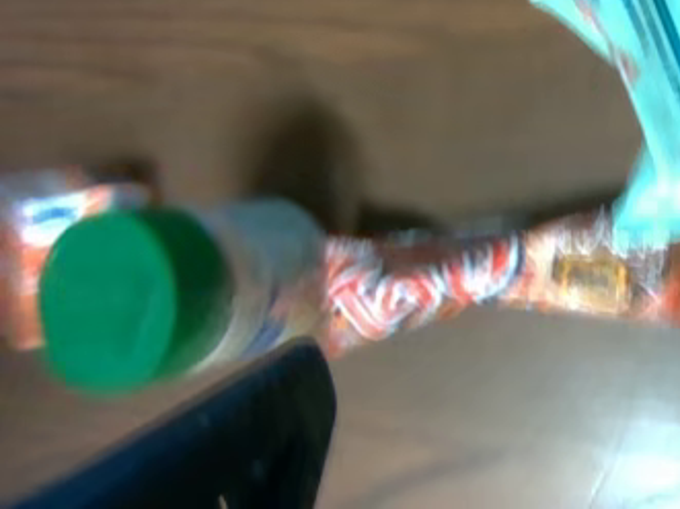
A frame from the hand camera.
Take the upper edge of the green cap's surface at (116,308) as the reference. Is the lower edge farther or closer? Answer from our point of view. farther
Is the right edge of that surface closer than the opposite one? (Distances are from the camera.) yes
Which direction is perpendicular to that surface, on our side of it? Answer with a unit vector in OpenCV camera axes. x=-0.59, y=0.08, z=-0.81
